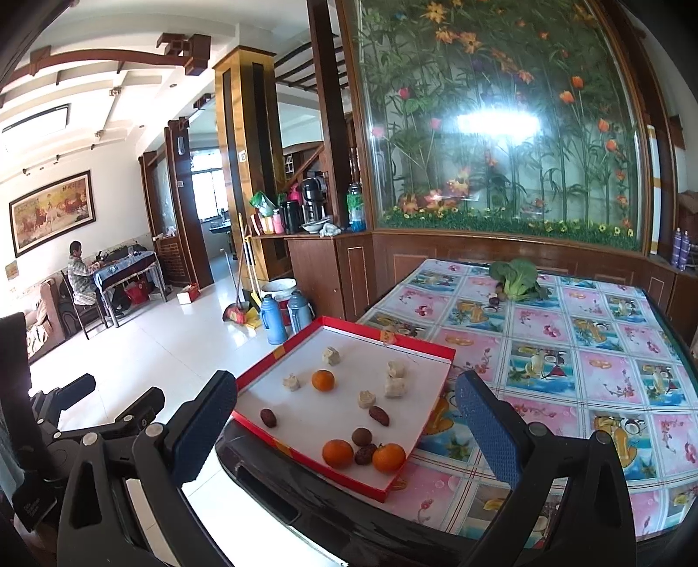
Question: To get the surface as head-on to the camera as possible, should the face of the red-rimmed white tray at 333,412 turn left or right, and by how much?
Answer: turn it right by 7 deg

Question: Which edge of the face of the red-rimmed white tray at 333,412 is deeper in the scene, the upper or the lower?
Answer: the upper edge

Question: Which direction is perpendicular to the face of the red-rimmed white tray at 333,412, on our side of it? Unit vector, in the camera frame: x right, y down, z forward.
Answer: x=-0.06, y=-0.92, z=-0.38

